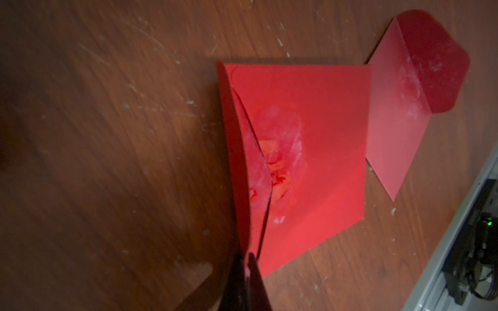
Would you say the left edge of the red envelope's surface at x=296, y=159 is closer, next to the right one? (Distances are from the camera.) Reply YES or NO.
YES
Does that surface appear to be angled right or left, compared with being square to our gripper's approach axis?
right
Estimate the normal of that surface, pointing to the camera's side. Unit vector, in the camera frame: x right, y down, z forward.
(0.49, 0.08, -0.87)
